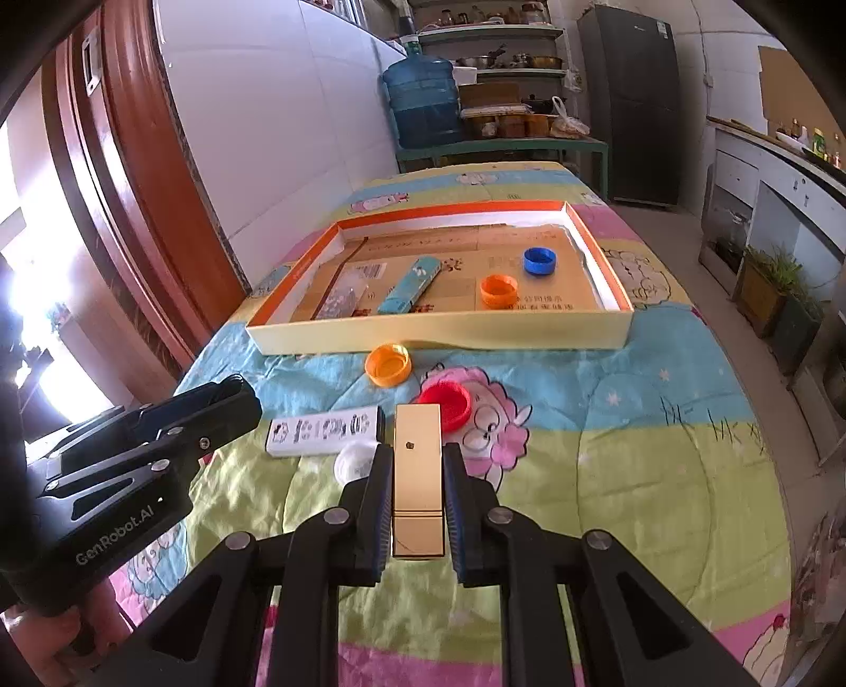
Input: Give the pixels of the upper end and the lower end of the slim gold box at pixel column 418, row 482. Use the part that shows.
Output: column 417, row 404 and column 418, row 559
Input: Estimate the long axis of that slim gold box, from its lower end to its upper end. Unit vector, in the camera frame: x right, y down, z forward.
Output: [-0.01, -0.72, 0.69]
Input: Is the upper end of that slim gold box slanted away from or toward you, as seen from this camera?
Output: Away
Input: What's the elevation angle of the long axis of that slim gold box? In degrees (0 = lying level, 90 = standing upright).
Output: 5 degrees
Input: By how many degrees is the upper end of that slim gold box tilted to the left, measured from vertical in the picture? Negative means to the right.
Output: 0
